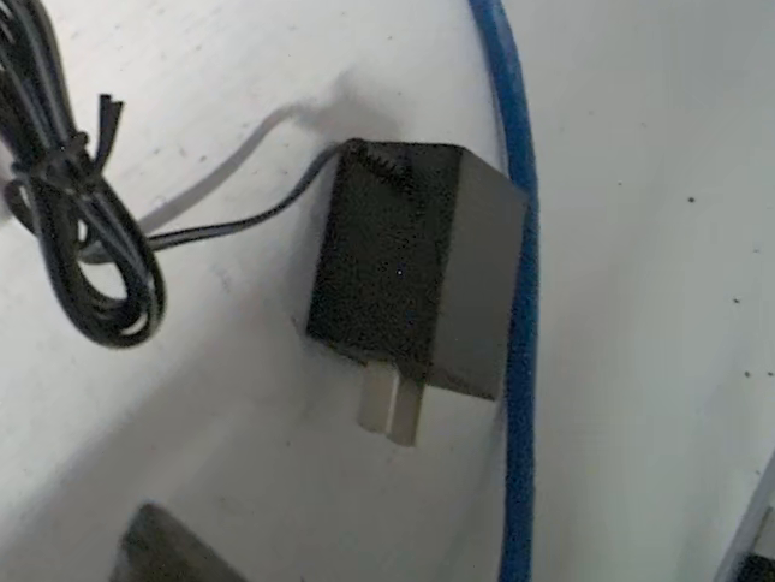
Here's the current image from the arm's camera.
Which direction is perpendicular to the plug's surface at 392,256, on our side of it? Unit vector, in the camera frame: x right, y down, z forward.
[-0.40, -0.17, -0.90]
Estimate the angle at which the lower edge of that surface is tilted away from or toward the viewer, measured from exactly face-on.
toward by 12°
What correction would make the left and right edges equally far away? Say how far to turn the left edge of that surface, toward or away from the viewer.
turn it toward the viewer by 24°
